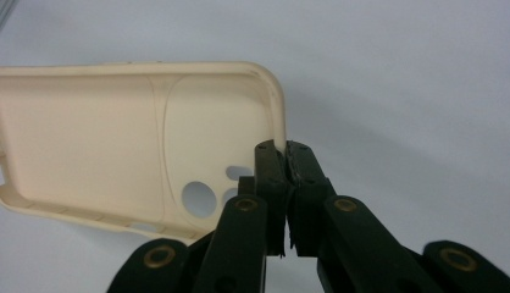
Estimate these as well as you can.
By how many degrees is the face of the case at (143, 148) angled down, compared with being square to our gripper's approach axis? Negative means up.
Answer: -2
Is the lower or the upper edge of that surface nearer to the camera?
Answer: The upper edge.
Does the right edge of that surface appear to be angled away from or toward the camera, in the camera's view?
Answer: Toward the camera.
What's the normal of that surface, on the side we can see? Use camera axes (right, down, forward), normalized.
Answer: x=-0.26, y=0.27, z=-0.93
